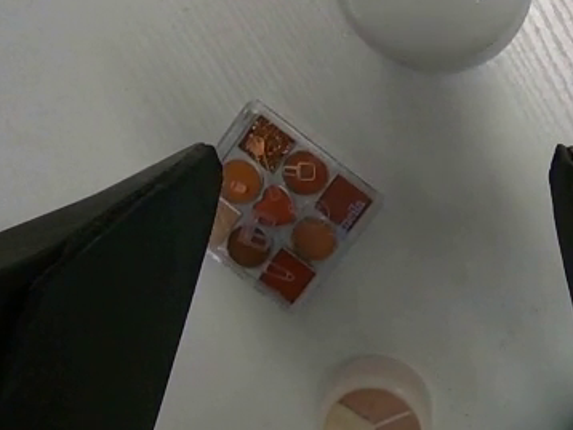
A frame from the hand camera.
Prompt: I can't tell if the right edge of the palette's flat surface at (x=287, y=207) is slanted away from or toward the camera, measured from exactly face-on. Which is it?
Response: toward the camera

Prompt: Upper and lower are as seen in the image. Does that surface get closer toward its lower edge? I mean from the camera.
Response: no

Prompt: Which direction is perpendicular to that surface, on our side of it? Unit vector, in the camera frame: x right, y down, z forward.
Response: x=-0.26, y=0.27, z=-0.93

